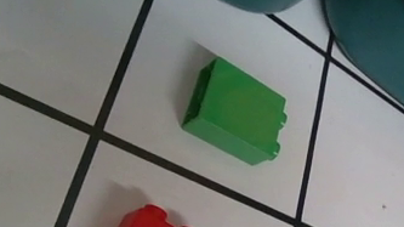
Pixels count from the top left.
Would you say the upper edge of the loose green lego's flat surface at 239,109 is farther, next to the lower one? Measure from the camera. yes
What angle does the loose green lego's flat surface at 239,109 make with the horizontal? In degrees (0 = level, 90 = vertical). 1 degree
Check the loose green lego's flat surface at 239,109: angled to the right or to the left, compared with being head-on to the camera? to the right
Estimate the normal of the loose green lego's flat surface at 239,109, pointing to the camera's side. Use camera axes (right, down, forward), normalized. x=0.47, y=-0.31, z=-0.83
